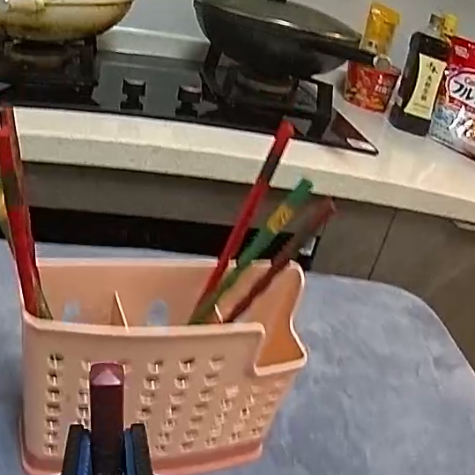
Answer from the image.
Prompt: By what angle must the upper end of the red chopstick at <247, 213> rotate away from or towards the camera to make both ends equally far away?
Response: turn it away from the camera by 11 degrees

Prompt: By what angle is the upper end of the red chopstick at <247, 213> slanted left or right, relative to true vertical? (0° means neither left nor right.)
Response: right by 10 degrees

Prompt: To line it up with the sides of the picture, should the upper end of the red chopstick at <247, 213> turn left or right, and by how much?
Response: turn it left by 26 degrees

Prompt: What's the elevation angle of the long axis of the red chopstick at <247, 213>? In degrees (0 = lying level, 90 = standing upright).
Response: 72 degrees

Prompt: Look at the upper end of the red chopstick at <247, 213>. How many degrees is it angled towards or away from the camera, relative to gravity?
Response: away by 15 degrees

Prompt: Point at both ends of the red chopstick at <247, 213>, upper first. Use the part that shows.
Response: <290, 122> and <202, 304>

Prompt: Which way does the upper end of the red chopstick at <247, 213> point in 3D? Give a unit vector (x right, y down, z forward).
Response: x=0.43, y=-0.87, z=-0.24

